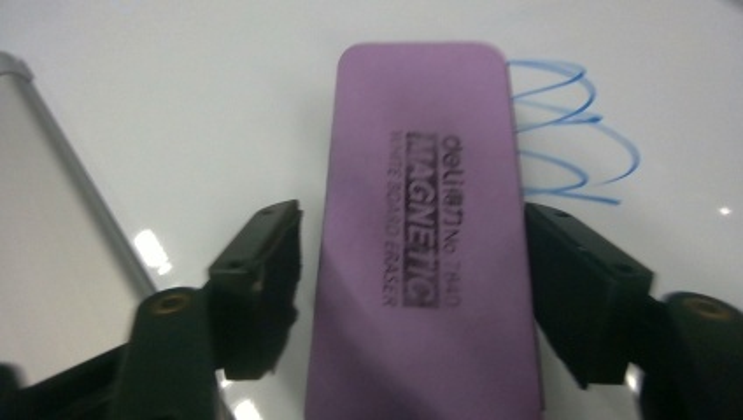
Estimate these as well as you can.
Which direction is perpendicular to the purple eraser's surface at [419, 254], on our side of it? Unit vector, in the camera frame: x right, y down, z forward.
x=-0.06, y=-0.27, z=-0.96
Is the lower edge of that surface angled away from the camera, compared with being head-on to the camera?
No
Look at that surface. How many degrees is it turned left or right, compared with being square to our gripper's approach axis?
Left by 5 degrees
